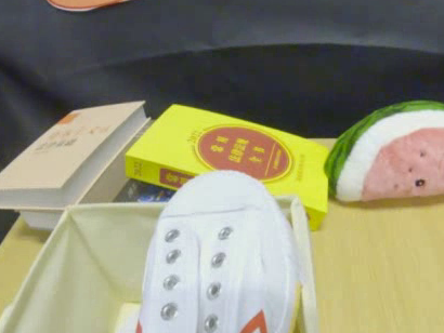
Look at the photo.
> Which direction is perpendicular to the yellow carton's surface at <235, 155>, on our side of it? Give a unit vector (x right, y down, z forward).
[0.19, -0.75, -0.63]
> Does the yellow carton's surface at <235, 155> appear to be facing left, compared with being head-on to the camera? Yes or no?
no
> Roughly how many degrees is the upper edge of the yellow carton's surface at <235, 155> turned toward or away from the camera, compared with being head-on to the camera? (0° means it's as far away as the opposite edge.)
52° away from the camera
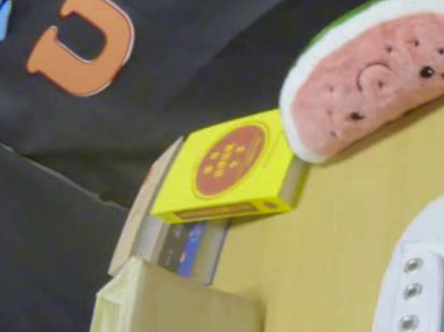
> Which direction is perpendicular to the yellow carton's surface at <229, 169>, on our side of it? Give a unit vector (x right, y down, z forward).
[-0.62, -0.54, -0.56]
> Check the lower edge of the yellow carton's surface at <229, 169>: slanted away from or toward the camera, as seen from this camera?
toward the camera
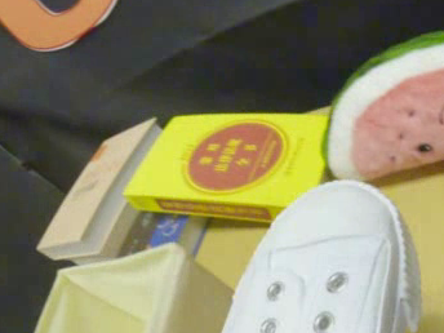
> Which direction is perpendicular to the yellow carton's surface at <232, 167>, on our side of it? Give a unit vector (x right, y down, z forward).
[-0.32, -0.65, -0.69]
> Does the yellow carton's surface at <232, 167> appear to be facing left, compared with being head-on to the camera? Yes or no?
yes
